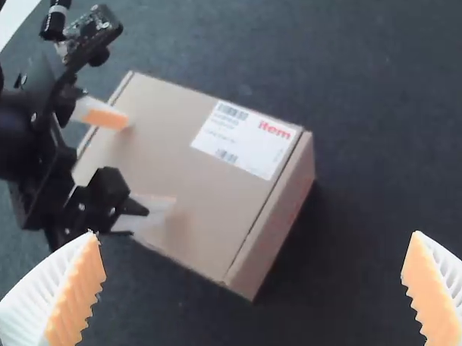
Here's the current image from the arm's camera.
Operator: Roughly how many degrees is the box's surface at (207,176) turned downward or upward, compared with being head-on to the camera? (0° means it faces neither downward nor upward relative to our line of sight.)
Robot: 24 degrees upward.
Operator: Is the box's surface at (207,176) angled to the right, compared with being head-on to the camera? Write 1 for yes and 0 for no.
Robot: 0
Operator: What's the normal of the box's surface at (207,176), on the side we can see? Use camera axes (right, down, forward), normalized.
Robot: x=-0.23, y=-0.40, z=-0.89
